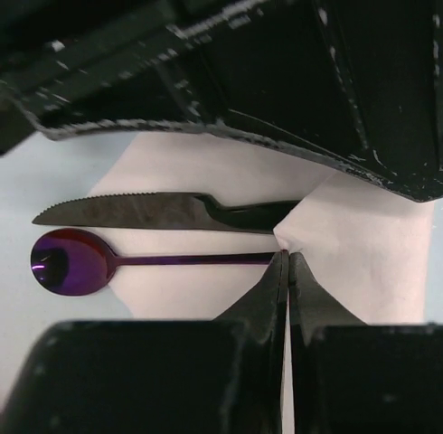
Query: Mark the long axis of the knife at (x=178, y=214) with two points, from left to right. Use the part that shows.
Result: (x=33, y=208) and (x=297, y=219)
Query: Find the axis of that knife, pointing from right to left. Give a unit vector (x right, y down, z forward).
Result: x=-0.89, y=-0.04, z=0.46
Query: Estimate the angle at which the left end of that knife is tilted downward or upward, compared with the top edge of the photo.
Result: 2° upward.
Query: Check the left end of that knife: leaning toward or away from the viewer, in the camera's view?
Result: Away from the viewer.
